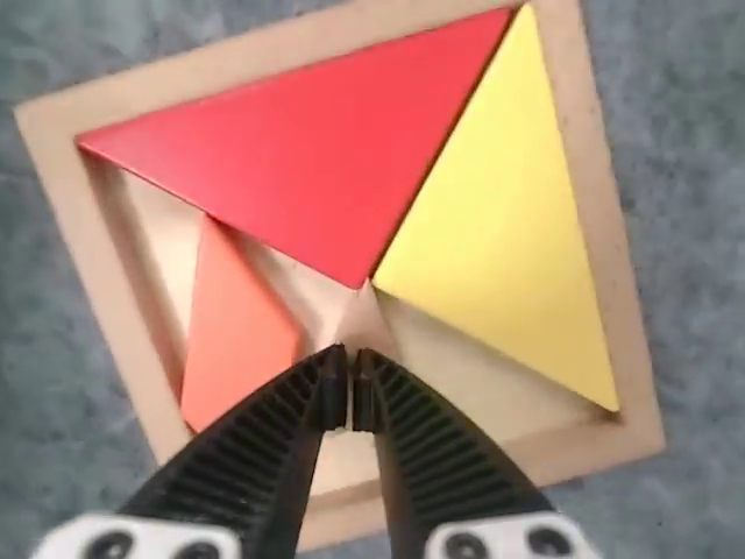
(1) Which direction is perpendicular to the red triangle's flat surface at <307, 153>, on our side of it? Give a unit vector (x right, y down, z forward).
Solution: [0.02, 0.16, -0.99]
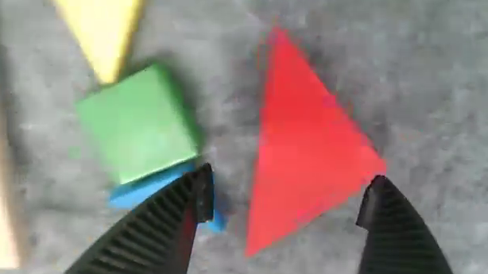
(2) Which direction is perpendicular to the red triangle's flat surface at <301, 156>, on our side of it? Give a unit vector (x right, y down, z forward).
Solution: [-0.06, 0.43, -0.90]
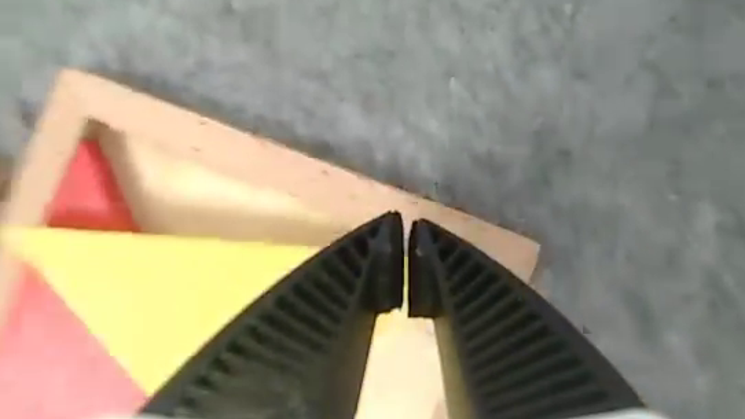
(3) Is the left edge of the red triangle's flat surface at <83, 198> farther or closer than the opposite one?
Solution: Farther
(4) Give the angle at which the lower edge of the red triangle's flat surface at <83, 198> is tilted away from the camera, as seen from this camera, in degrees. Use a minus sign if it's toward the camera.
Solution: 6
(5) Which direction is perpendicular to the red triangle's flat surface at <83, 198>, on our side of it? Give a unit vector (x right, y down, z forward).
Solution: [-0.13, 0.13, -0.98]
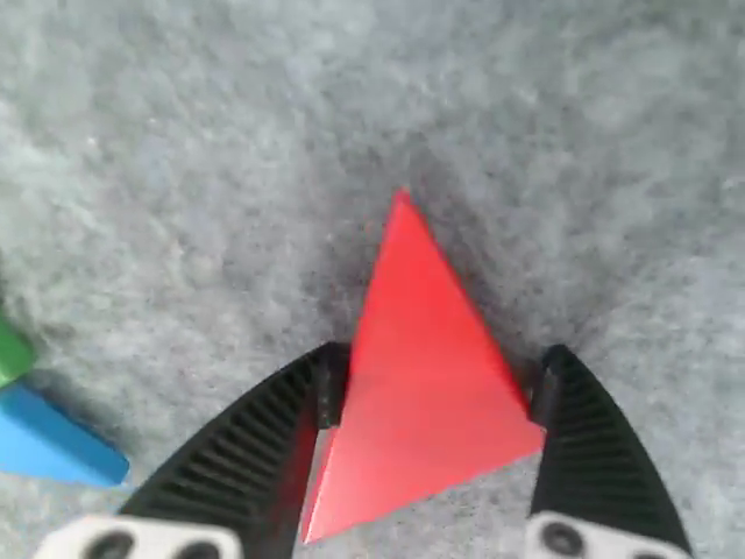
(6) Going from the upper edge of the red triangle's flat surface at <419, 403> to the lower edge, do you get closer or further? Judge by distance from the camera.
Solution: Further
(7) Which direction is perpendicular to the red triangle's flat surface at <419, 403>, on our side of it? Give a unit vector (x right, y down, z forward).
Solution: [-0.10, 0.49, -0.86]
